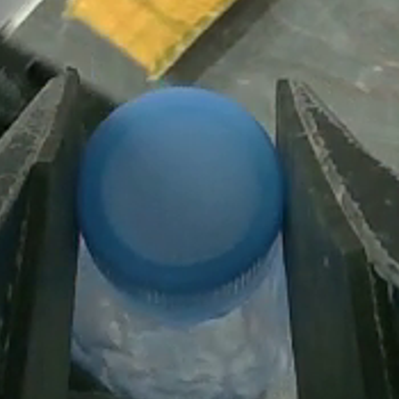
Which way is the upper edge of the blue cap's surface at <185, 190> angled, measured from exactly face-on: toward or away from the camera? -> Away from the camera
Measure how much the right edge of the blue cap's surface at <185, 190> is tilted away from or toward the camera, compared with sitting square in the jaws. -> Away from the camera by 2°
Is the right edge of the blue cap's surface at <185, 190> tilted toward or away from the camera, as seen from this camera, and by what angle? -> Away from the camera by 2°
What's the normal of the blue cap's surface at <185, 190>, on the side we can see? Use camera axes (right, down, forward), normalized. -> x=0.04, y=-0.28, z=-0.96
